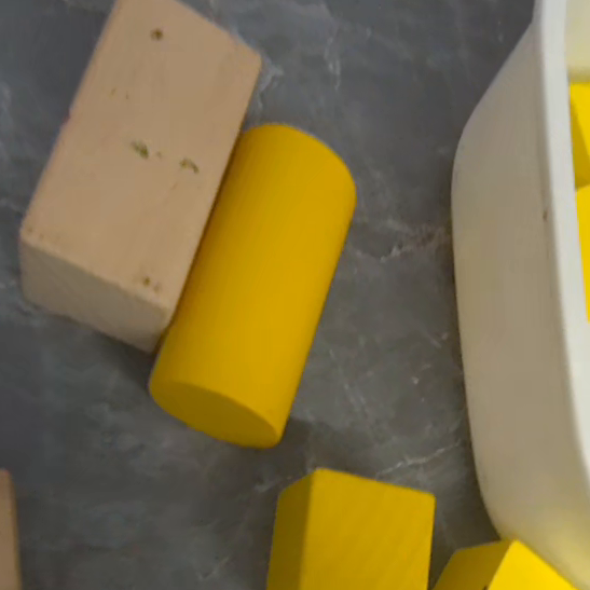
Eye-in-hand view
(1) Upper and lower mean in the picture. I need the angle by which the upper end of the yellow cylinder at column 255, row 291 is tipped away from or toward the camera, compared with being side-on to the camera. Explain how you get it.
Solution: Ends: upper column 307, row 134; lower column 208, row 434
Axis, lower to upper (right, down, forward): x=0.31, y=-0.84, z=0.44
Result: Away from the camera by 26°
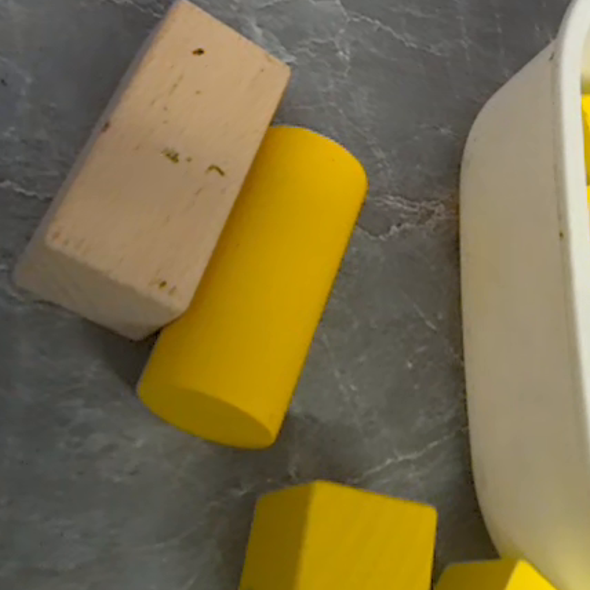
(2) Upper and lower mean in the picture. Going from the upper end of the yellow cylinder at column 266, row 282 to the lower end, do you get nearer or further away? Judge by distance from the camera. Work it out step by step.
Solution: Ends: lower column 198, row 436; upper column 329, row 139
Axis, upper to lower (right, down, forward): x=-0.37, y=0.86, z=-0.36
Result: Nearer
